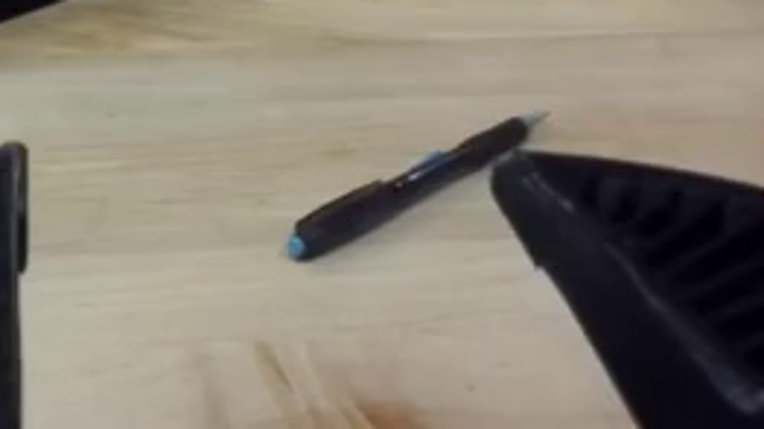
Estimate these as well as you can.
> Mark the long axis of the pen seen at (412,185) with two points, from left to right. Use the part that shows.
(286,250) and (546,115)
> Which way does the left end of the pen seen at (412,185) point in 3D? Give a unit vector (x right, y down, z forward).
x=-0.69, y=0.39, z=-0.62
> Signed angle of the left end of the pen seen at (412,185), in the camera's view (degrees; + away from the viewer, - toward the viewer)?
-41
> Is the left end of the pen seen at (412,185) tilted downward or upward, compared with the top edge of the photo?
down
